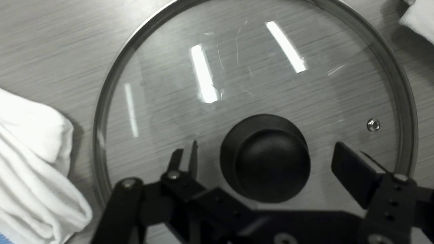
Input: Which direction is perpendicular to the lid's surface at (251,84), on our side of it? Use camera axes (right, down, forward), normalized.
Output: [0.02, 0.13, -0.99]
